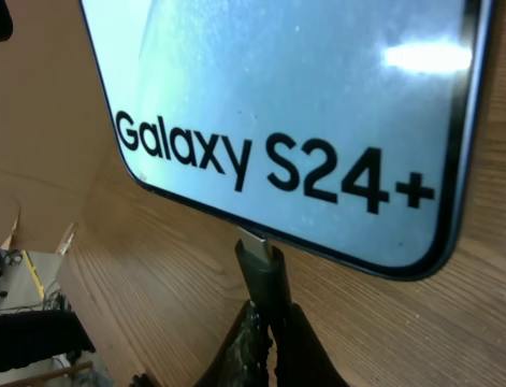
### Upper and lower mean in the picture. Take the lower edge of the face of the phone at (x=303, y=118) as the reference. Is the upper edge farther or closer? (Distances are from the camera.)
Closer

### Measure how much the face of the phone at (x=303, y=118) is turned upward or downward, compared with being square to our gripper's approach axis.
0°

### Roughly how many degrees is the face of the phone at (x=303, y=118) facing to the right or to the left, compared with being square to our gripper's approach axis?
Left by 37°

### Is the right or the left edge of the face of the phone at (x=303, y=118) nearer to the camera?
Right

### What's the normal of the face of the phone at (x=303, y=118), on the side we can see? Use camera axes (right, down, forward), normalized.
[-0.66, 0.33, -0.67]

